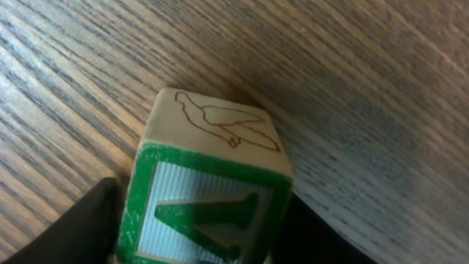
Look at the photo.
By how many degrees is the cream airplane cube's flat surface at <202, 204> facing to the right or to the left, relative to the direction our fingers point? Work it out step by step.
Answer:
Normal (right, down, forward): x=0.07, y=0.34, z=-0.94
Fingers: x=-0.10, y=-0.58, z=0.81
Result: 3° to the left
